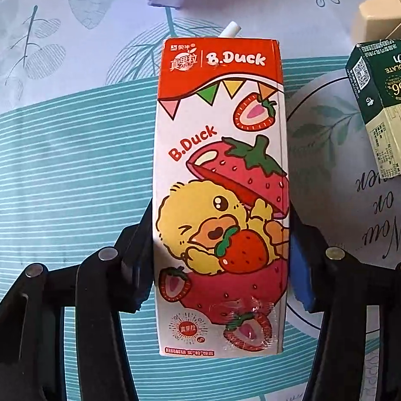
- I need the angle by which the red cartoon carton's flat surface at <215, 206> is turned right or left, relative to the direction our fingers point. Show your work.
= Normal (right, down, forward): (-0.04, -0.02, -1.00)
Fingers: (0.06, -0.48, 0.87)
Result: Right by 1°.
